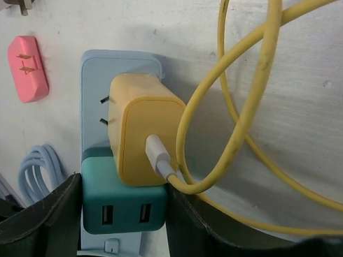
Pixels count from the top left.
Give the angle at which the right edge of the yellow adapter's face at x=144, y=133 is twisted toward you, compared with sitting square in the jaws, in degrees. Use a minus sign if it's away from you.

-11

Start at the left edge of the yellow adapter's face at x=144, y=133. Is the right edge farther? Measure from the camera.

yes

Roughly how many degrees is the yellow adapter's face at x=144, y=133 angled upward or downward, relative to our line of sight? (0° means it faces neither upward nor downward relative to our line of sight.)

downward by 18°

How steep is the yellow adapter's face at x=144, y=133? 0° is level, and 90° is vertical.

60°

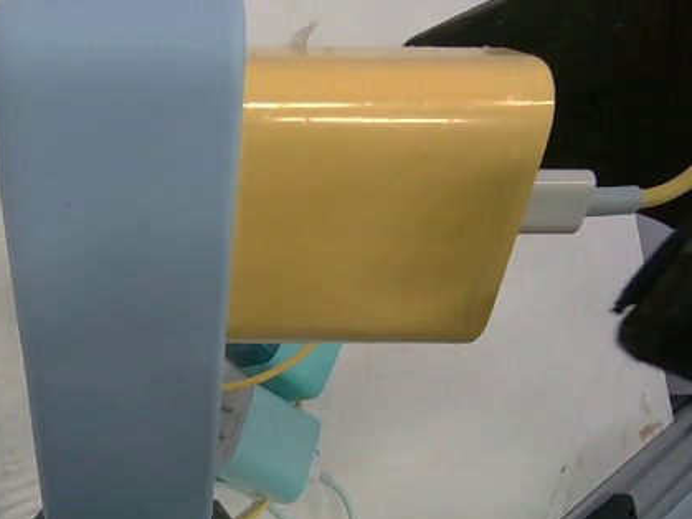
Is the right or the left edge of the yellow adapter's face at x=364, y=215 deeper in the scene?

the right edge

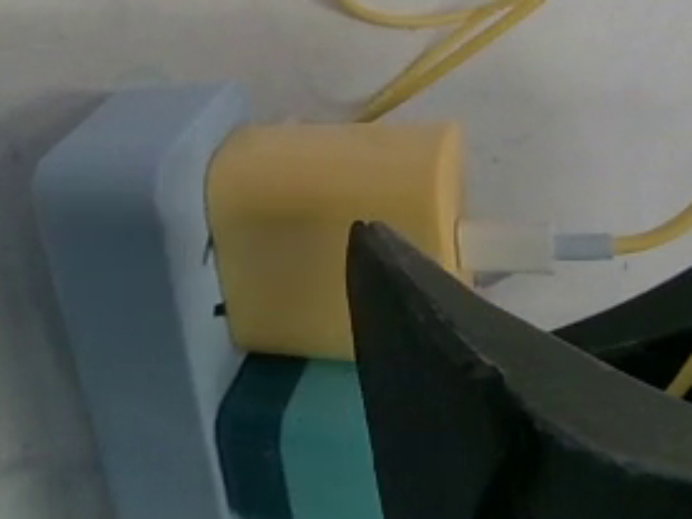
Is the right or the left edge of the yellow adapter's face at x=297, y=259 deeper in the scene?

the left edge

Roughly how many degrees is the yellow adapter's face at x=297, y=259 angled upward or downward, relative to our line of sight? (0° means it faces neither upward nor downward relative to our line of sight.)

downward by 30°

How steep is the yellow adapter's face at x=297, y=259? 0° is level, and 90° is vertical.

60°

